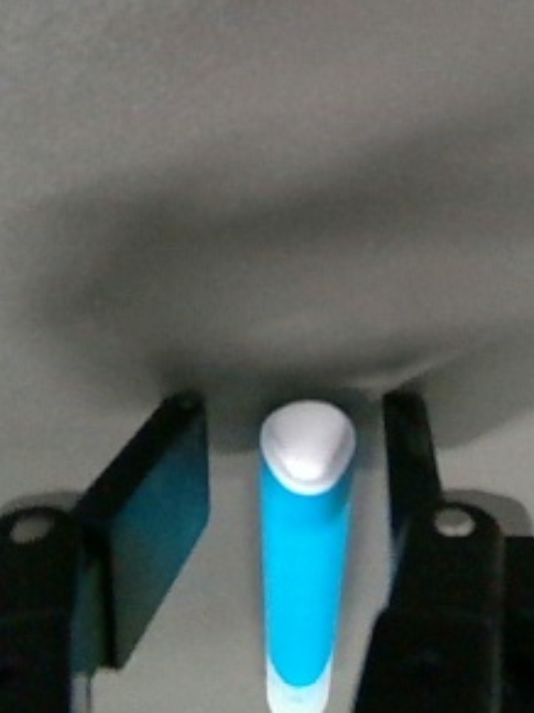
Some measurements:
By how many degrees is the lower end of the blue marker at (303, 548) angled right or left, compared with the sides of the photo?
2 degrees left
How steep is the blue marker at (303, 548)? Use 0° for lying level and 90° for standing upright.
5 degrees
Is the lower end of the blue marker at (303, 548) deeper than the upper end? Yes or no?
yes
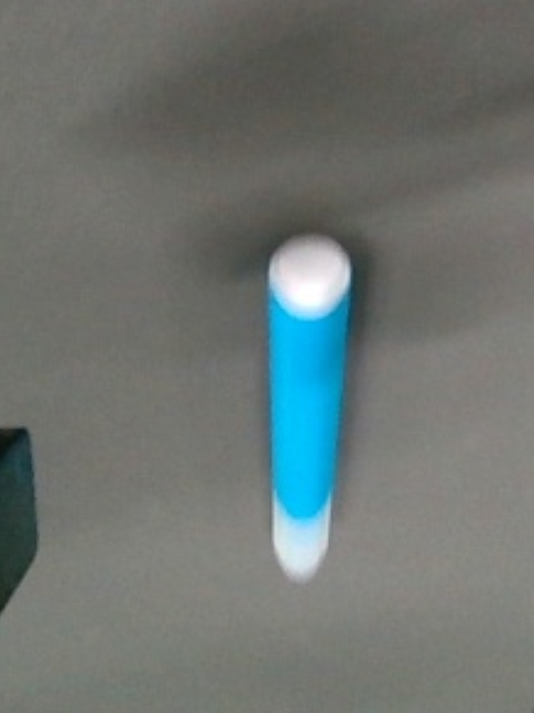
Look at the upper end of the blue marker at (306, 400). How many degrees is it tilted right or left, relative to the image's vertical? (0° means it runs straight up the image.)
2 degrees right
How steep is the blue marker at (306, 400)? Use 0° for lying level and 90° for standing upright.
1 degree
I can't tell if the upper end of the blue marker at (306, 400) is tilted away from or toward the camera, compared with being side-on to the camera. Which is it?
toward
